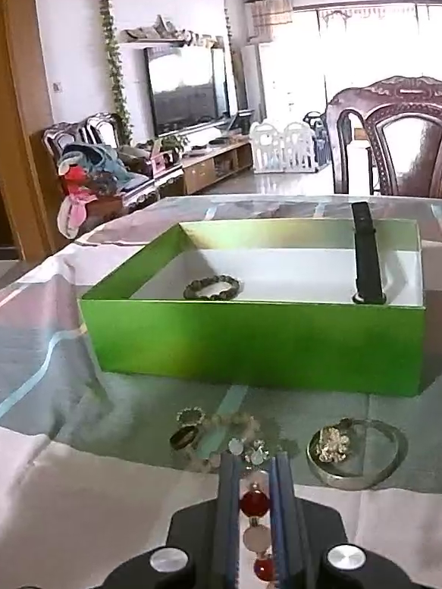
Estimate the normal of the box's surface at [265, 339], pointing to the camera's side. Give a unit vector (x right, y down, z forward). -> (-0.34, 0.45, -0.82)
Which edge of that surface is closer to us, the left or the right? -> the right edge
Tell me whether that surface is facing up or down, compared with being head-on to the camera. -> down
